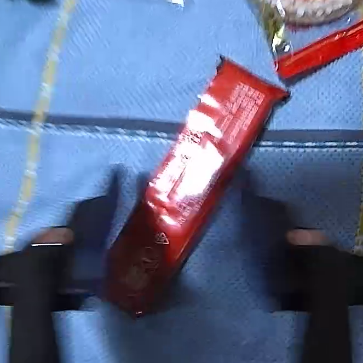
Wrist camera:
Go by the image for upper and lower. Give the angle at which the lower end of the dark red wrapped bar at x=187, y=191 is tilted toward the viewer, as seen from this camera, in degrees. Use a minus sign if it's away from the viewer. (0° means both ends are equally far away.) -8
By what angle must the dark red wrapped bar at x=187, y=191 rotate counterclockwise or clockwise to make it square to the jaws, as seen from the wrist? Turn it CCW by 32°.
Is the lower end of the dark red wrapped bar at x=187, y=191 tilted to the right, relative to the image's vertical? No.
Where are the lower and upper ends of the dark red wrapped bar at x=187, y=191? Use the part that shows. x=115, y=306 and x=254, y=72
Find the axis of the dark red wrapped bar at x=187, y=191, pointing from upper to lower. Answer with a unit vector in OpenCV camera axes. (-0.50, 0.86, 0.10)
